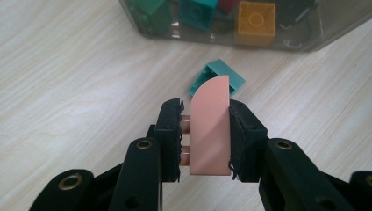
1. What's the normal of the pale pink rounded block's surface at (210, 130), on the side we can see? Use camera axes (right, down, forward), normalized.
x=-0.08, y=-0.24, z=-0.97
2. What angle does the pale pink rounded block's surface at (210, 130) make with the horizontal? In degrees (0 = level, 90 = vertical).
6 degrees.
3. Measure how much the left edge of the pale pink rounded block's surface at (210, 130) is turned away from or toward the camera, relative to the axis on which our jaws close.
Away by 5 degrees.
